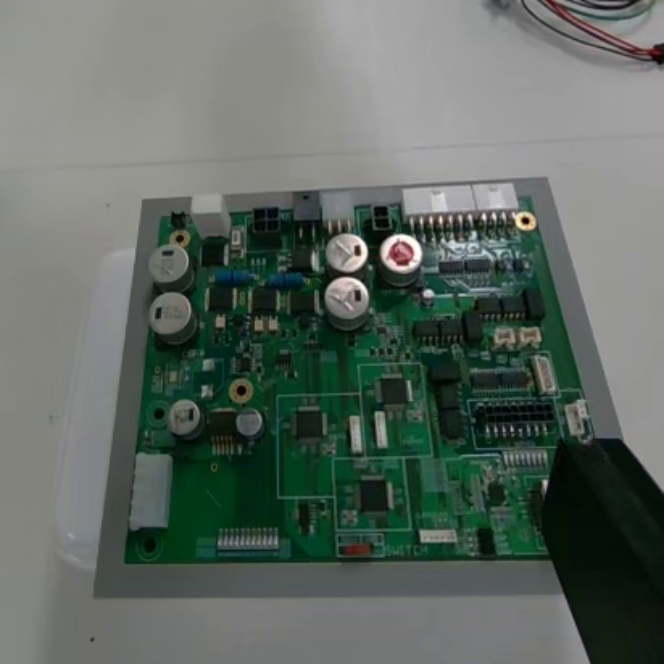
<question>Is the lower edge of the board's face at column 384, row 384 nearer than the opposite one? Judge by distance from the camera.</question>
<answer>Yes.</answer>
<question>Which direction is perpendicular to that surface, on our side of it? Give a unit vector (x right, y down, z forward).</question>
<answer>(-0.03, -0.31, -0.95)</answer>
